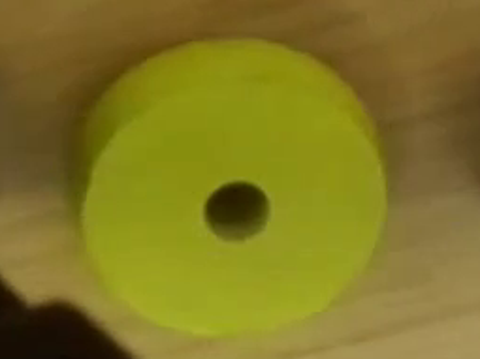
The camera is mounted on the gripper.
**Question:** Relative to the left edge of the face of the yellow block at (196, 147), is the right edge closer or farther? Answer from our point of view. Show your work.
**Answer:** Normal (right, down, forward): [0.16, 0.47, -0.87]
Result: farther

